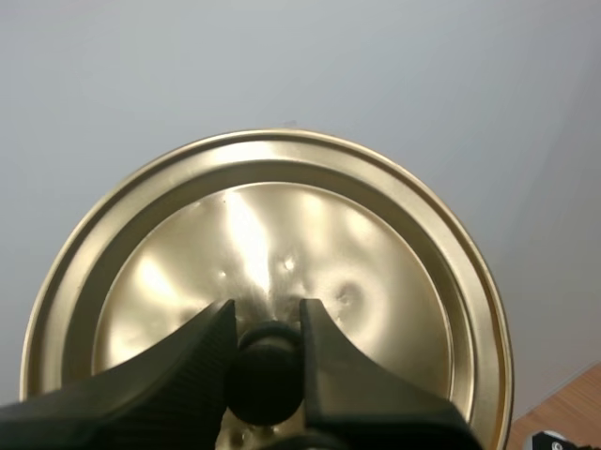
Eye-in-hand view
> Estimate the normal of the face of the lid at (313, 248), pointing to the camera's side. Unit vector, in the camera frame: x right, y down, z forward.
[-0.07, -0.04, -1.00]
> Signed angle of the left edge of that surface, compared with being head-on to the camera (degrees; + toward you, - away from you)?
-2
